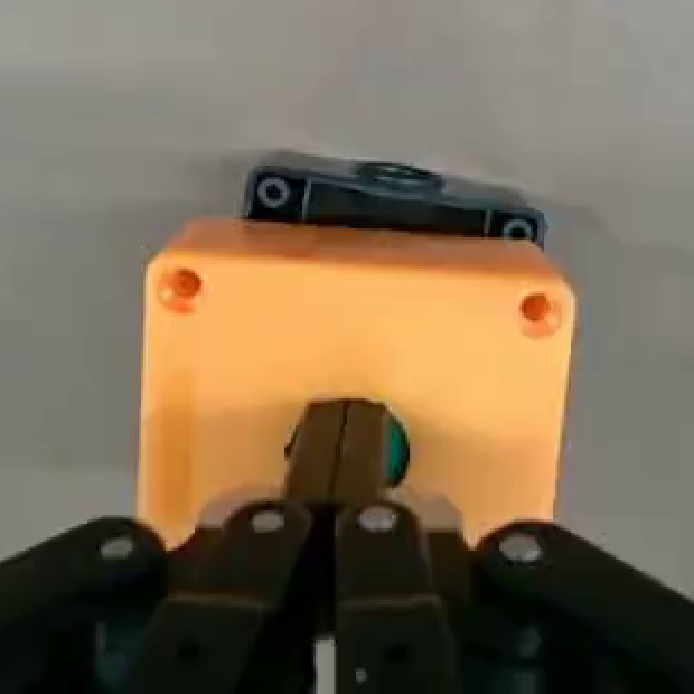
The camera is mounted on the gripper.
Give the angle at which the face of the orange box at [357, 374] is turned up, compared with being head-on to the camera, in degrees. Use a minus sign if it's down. -19
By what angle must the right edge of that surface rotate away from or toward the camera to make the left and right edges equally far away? 0 degrees
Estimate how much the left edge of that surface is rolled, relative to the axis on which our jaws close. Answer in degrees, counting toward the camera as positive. 3
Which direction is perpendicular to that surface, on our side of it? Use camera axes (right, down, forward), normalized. x=-0.02, y=0.30, z=-0.95
